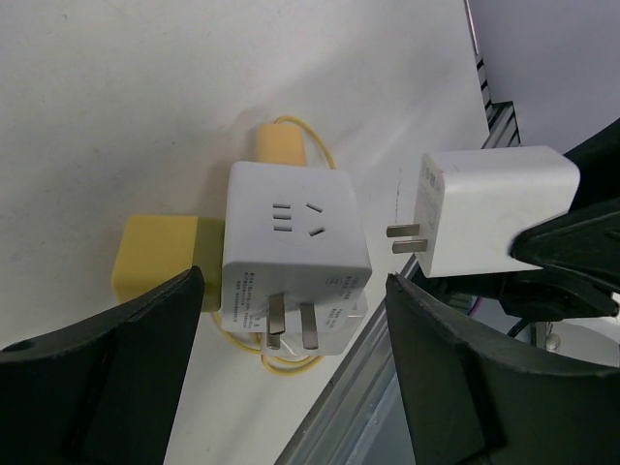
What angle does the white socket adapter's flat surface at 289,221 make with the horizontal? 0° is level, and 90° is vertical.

52°

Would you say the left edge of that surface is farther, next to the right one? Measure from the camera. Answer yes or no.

No

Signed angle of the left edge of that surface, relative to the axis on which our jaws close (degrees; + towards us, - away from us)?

10

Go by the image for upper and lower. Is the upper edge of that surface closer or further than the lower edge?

Further

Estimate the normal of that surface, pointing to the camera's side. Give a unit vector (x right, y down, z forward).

x=0.17, y=-0.62, z=-0.77

